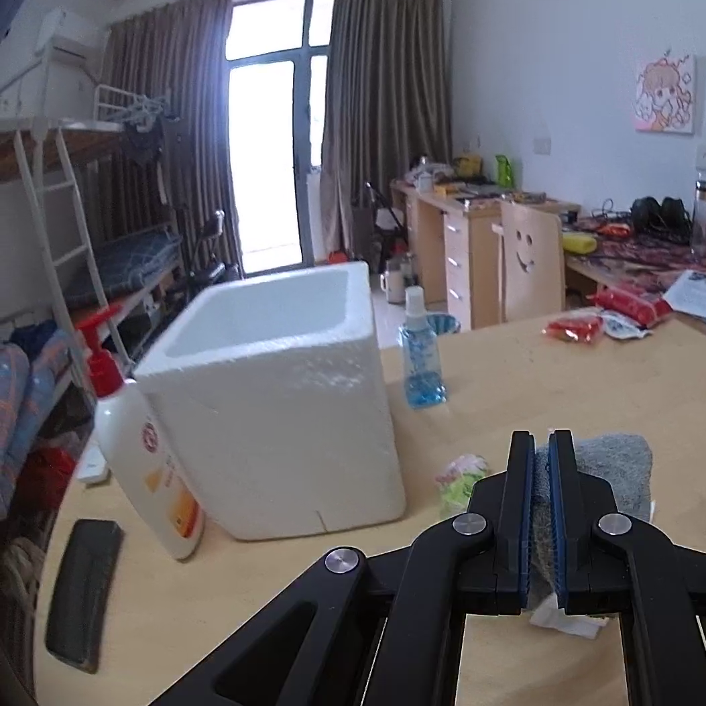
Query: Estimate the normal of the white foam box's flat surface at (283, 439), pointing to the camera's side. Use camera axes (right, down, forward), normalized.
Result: [0.01, 0.45, -0.89]
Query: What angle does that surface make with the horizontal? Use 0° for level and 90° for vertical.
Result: 90 degrees
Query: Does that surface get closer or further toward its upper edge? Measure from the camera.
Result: closer
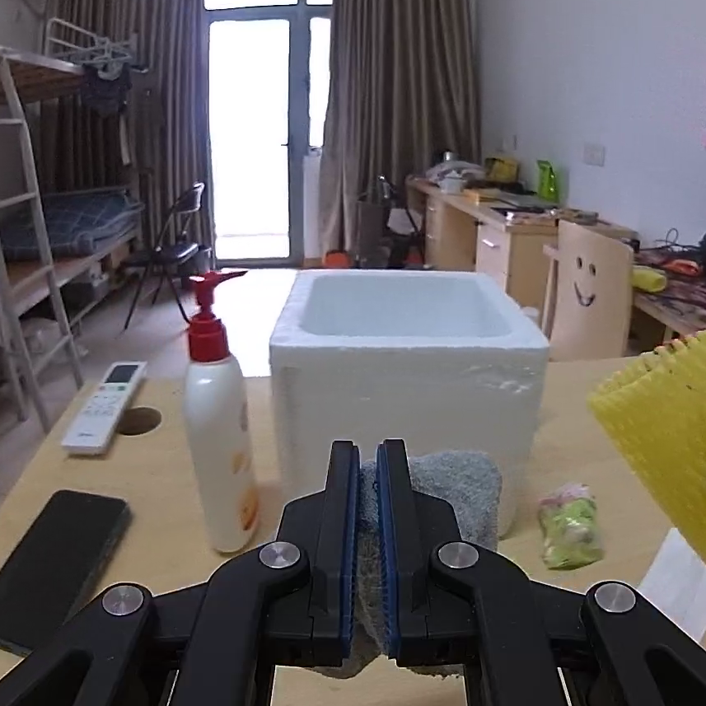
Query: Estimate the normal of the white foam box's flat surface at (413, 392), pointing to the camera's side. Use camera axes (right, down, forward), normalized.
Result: [0.00, 0.40, -0.92]
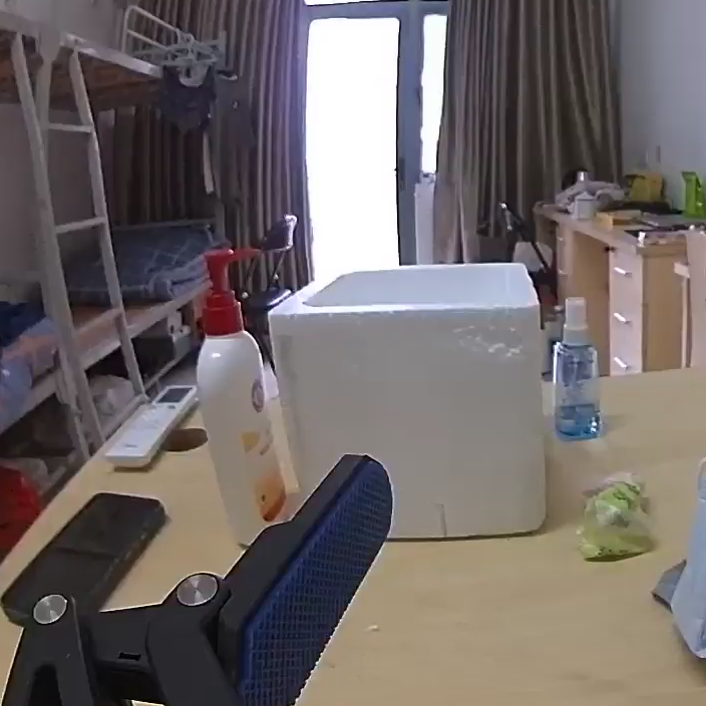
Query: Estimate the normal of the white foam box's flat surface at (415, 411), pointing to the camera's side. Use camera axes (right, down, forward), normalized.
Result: [-0.21, 0.29, -0.93]
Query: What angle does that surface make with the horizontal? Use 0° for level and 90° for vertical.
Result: 89 degrees
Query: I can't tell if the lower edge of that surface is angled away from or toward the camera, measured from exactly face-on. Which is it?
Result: away
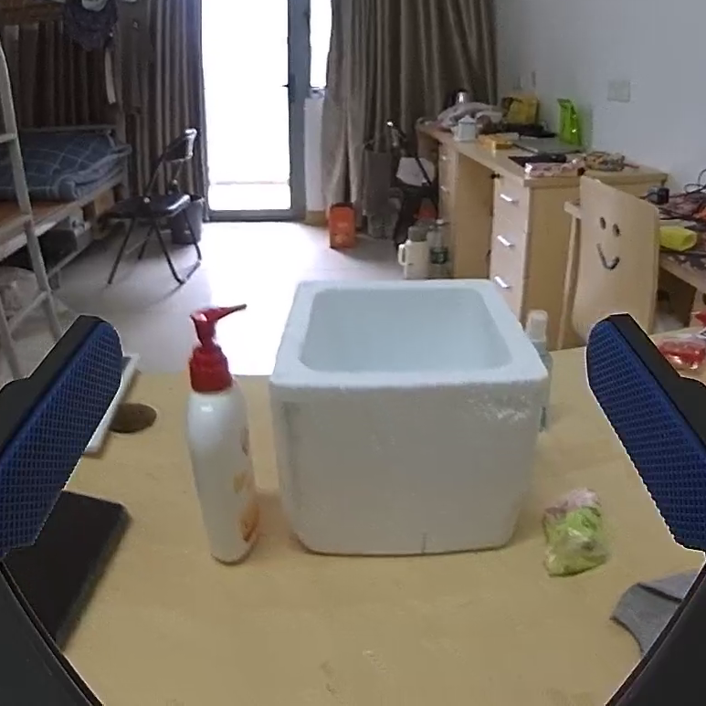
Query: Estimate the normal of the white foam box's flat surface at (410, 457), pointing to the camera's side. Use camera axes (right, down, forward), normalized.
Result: [-0.02, 0.48, -0.88]
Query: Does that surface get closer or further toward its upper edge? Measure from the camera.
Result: closer
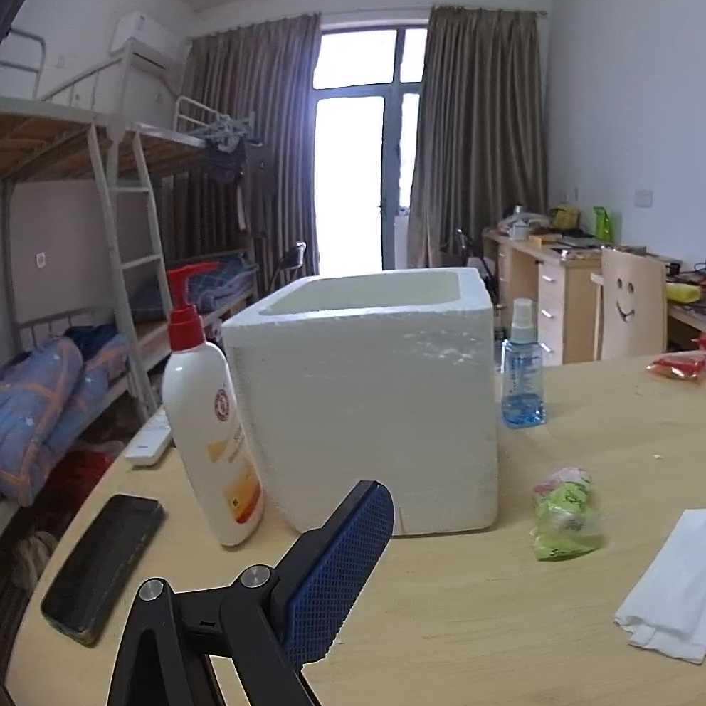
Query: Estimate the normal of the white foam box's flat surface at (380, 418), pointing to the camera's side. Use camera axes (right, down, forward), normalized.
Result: [-0.20, 0.33, -0.92]
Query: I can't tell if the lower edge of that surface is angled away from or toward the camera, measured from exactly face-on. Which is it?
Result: away
